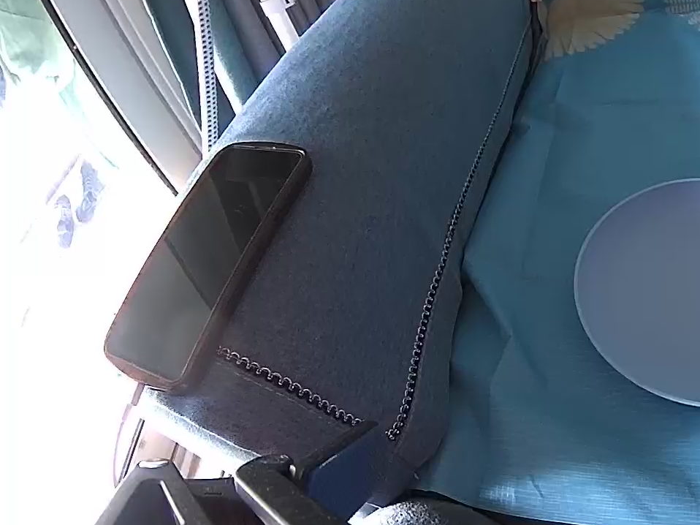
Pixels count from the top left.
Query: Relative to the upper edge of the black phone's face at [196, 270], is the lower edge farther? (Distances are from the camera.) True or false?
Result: False
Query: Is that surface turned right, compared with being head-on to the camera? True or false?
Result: False
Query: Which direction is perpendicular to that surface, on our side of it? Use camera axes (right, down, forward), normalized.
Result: x=-0.26, y=-0.58, z=-0.77
